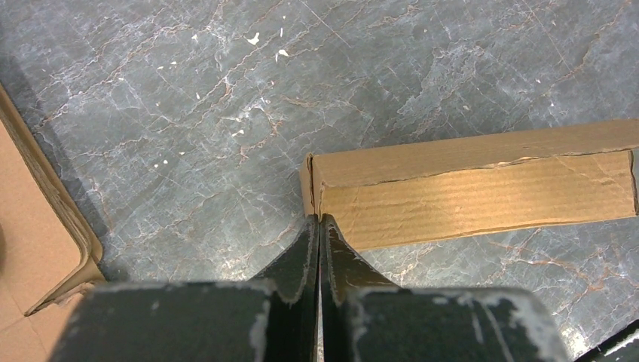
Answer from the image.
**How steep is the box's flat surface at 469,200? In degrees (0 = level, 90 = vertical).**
11°

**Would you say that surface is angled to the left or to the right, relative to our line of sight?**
right

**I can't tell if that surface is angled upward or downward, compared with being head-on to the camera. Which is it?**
down

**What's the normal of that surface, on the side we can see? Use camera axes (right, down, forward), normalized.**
x=0.10, y=0.10, z=-0.99

